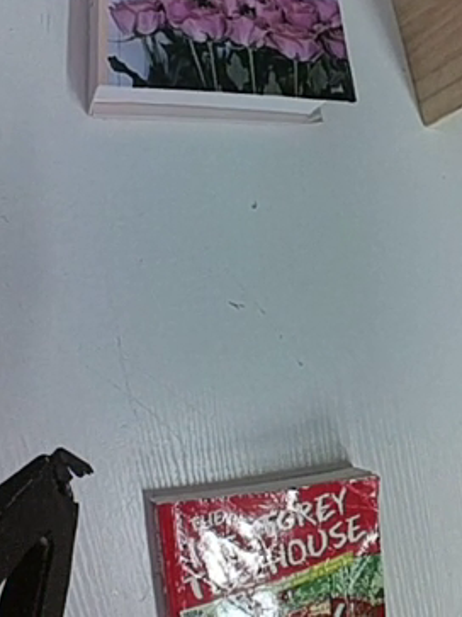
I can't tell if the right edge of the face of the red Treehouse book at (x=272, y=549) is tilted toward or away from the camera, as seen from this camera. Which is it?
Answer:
away
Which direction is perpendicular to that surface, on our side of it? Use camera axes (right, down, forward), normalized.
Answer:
x=0.30, y=-0.05, z=-0.95
